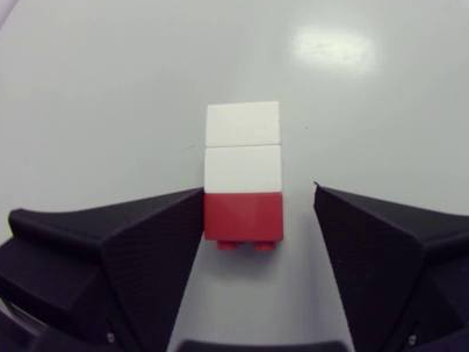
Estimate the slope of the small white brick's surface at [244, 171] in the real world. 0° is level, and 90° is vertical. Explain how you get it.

Normal (right, down, forward): (-0.16, -0.14, -0.98)
Up: (-0.20, -0.12, -0.97)
Result: 3°.

